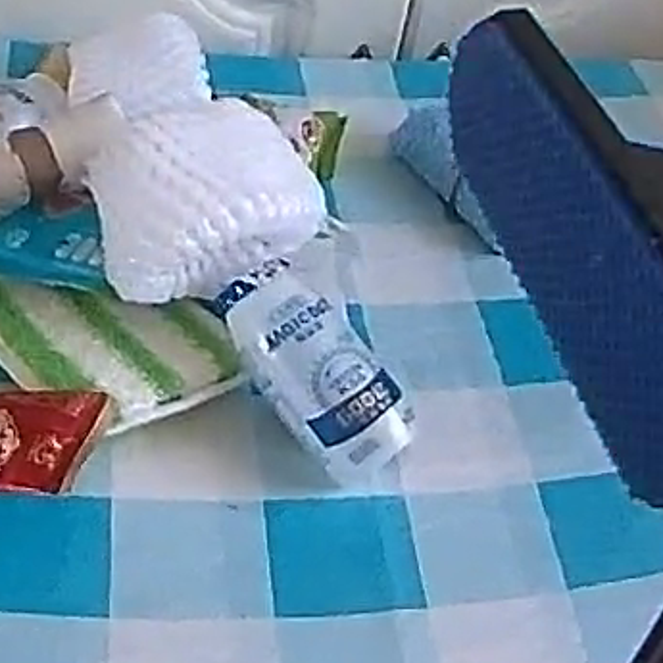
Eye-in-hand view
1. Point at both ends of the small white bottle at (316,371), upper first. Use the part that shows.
(243,276) and (388,466)
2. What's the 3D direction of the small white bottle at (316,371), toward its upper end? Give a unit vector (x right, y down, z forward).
x=-0.60, y=-0.79, z=0.15
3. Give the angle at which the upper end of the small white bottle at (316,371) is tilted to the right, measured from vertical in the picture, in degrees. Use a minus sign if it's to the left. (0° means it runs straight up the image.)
-37
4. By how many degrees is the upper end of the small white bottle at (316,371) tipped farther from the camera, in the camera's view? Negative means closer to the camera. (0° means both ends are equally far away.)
7
